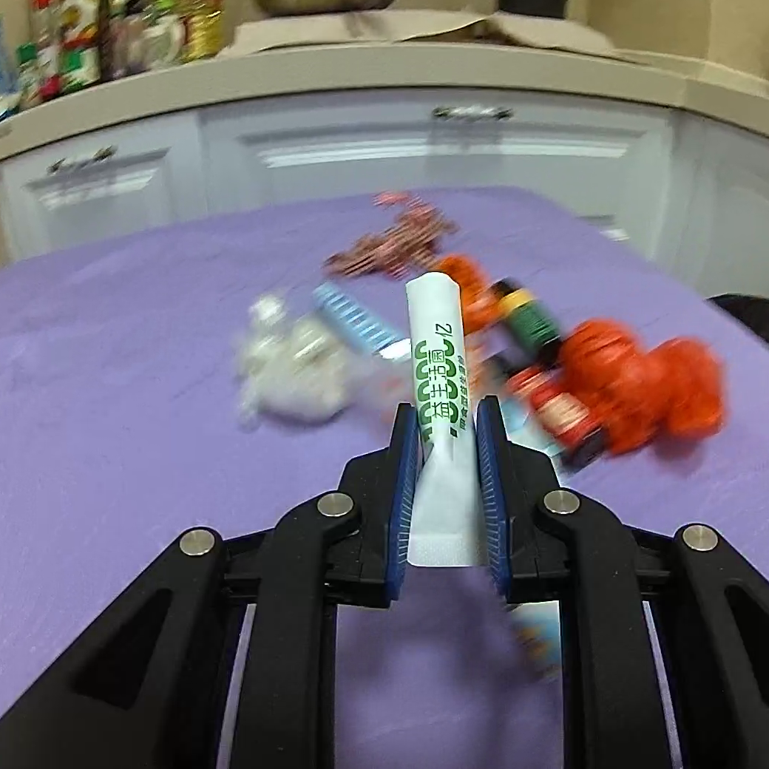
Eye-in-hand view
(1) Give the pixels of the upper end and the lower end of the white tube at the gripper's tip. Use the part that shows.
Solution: (435, 272) and (454, 566)
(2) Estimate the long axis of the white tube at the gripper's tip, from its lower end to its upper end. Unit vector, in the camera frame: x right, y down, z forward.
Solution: (0.02, -0.86, 0.51)
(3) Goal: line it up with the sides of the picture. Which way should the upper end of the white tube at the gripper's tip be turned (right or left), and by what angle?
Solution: Turn it right by 4 degrees
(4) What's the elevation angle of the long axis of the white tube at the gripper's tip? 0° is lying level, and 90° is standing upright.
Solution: 17 degrees
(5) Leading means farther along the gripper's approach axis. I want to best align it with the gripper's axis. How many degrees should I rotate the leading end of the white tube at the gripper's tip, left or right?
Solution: Turn it right by 4 degrees
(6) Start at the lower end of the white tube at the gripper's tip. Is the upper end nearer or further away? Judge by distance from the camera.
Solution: Further away
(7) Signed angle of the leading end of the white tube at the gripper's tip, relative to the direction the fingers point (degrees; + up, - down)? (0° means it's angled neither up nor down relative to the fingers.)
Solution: 34
